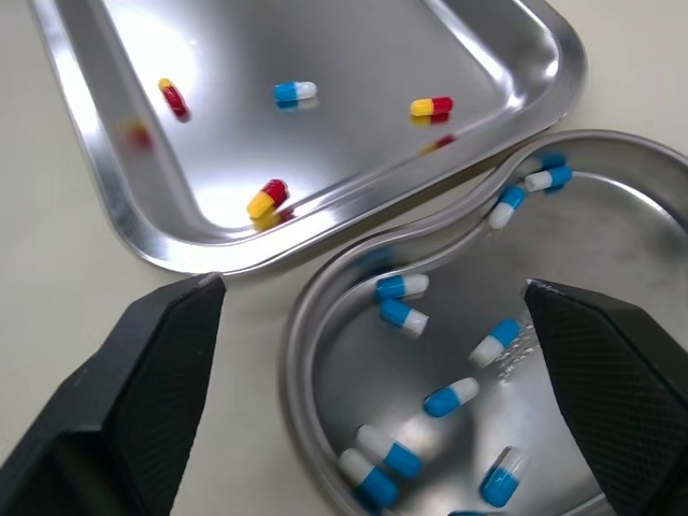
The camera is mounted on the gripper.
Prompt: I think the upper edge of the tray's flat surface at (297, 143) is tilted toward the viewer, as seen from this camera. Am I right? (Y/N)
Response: N

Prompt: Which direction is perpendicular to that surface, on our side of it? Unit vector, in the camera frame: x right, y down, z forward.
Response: [-0.01, -0.39, -0.92]

